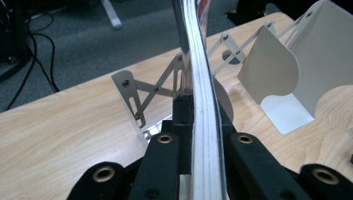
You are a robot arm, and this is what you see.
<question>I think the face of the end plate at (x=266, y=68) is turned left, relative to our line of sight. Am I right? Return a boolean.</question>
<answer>true</answer>
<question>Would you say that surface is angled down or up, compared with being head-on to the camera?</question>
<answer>down</answer>
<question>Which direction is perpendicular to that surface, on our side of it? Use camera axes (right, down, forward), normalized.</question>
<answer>[-0.90, 0.40, -0.20]</answer>
